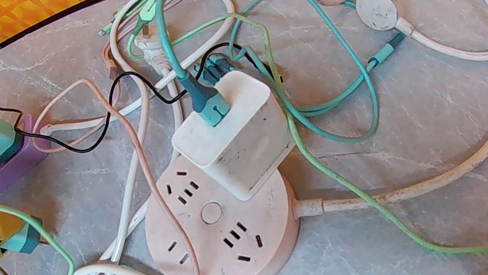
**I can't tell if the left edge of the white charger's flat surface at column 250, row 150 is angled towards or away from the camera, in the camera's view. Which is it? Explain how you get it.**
Normal (right, down, forward): [0.68, 0.46, -0.57]
Result: towards

